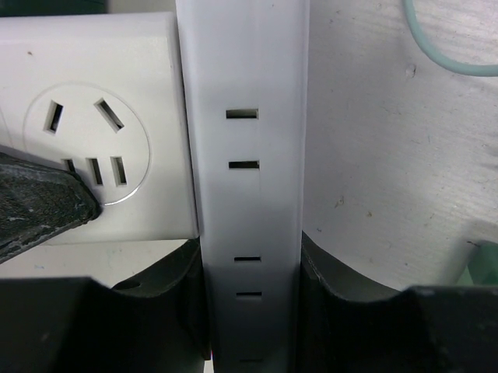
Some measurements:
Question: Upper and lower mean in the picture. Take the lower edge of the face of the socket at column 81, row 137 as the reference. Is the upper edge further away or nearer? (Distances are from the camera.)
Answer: Nearer

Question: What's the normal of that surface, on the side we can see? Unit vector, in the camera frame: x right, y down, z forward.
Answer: x=0.03, y=0.31, z=-0.95

